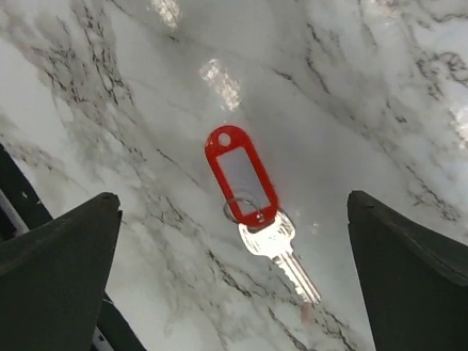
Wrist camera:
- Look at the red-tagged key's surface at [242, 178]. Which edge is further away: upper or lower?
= lower
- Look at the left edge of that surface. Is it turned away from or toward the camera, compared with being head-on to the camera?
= away
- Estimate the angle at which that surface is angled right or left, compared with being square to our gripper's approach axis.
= left by 16 degrees
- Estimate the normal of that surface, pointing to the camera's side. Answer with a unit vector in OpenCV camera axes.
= x=-0.26, y=0.28, z=-0.93
